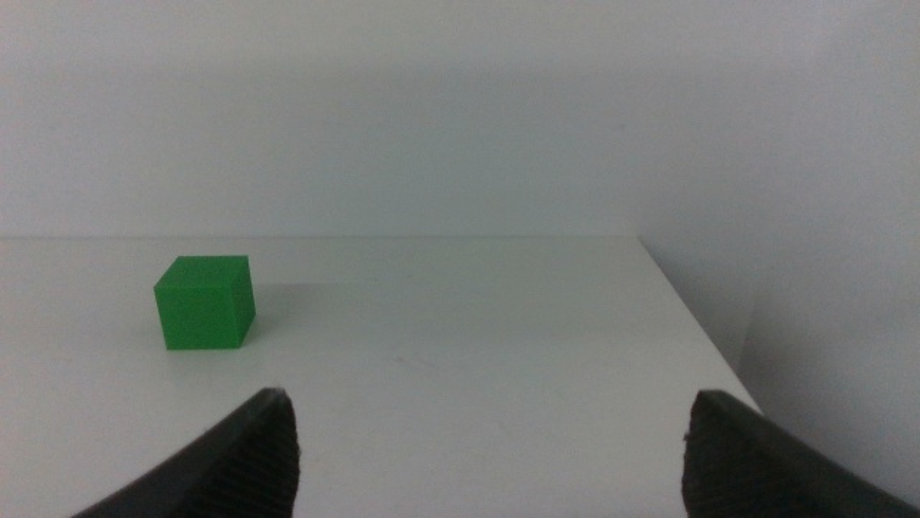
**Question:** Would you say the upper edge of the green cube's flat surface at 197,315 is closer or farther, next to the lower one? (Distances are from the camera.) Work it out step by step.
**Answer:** Normal (right, down, forward): (0.08, 0.45, -0.89)
Result: Closer.

